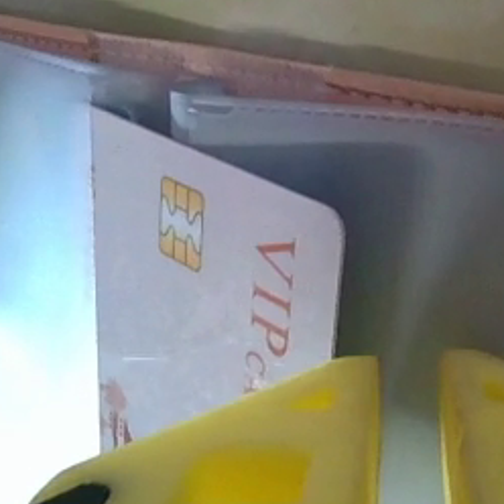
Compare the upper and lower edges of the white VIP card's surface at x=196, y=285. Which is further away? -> lower
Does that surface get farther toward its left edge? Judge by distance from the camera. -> yes
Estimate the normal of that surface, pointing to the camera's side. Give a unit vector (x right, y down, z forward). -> x=-0.67, y=0.28, z=-0.69
